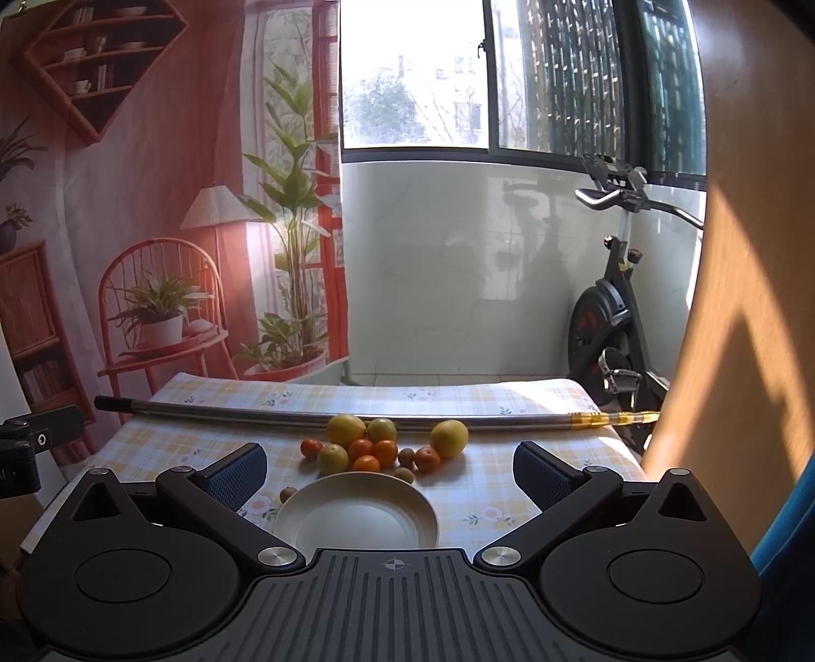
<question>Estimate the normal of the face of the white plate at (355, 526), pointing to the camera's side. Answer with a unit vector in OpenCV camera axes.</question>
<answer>[0.00, -0.93, -0.38]</answer>
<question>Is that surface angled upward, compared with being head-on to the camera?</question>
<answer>yes</answer>
